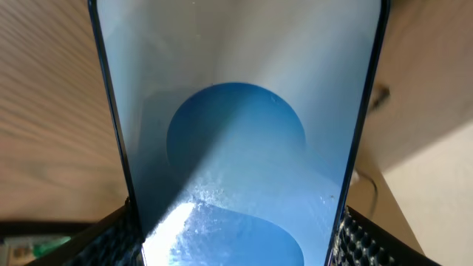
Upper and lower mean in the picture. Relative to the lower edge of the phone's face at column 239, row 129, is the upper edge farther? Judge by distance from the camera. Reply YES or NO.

NO

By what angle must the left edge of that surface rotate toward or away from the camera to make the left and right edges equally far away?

turn it toward the camera by 1 deg

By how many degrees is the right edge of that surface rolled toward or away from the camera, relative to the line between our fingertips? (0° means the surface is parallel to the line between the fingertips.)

toward the camera by 1 deg

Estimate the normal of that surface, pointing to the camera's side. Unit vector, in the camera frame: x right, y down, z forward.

[-0.03, 0.40, -0.92]

